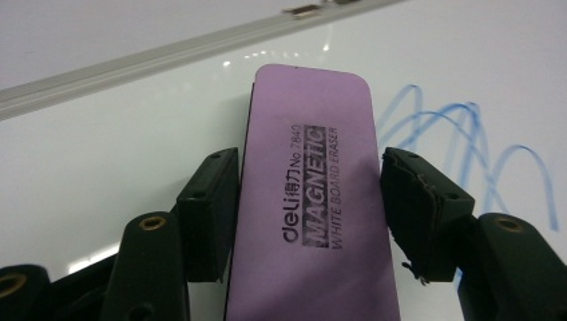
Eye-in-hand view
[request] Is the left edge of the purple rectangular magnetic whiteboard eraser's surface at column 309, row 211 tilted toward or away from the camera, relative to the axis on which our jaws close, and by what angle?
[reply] 5° toward the camera
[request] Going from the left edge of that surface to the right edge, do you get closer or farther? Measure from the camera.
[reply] farther
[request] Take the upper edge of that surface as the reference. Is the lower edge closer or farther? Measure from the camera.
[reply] closer
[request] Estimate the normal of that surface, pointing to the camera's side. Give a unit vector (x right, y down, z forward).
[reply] [0.09, -0.47, -0.88]
